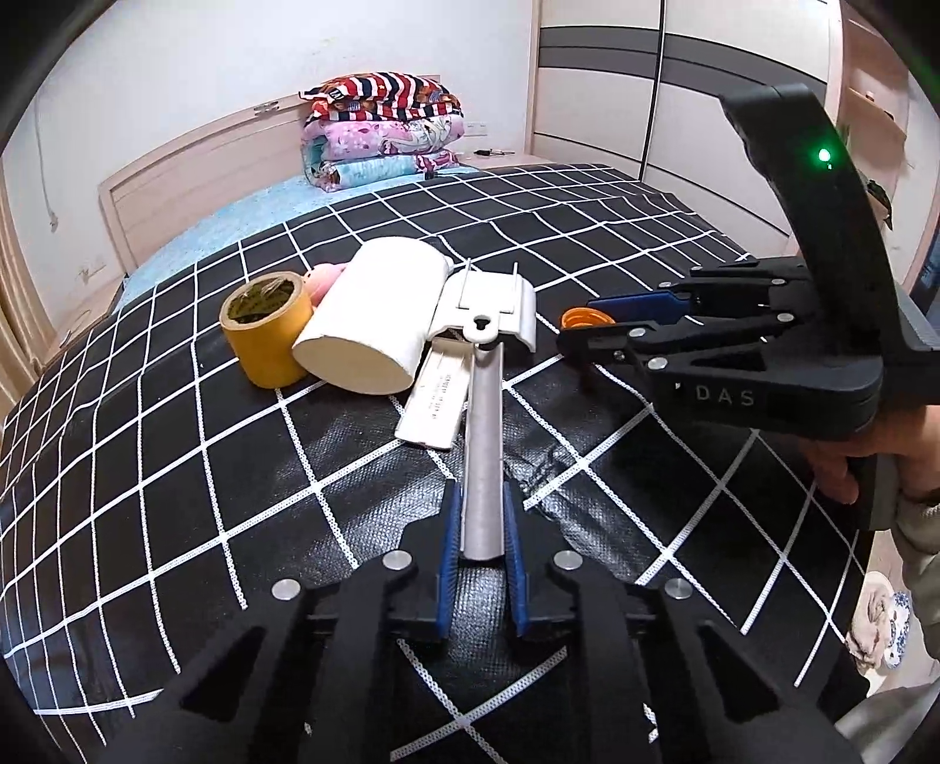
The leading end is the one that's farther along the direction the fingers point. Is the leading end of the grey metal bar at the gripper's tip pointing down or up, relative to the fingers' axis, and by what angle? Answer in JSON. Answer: {"direction": "up", "degrees": 37}
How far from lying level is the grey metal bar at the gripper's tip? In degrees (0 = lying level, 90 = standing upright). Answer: 1 deg
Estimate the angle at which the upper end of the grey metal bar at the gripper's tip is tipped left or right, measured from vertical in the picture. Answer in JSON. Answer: {"direction": "right", "degrees": 2}
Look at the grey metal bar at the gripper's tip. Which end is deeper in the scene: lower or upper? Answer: Upper
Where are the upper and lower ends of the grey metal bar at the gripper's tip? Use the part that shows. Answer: (x=487, y=345) and (x=480, y=561)
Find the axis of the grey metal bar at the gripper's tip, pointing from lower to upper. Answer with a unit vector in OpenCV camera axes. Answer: x=0.05, y=-0.76, z=0.65
